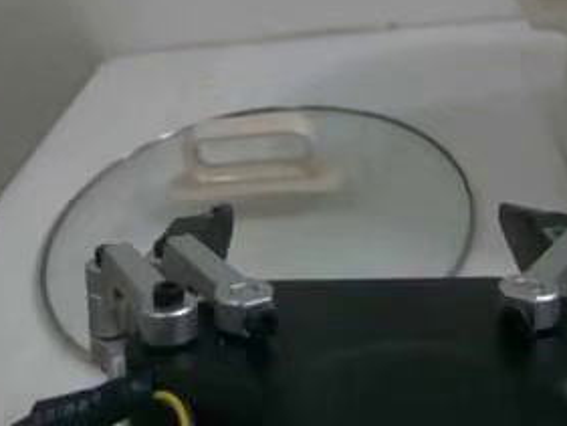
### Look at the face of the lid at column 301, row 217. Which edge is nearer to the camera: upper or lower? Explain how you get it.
Normal (right, down, forward): [-0.14, -0.79, -0.60]
Result: lower

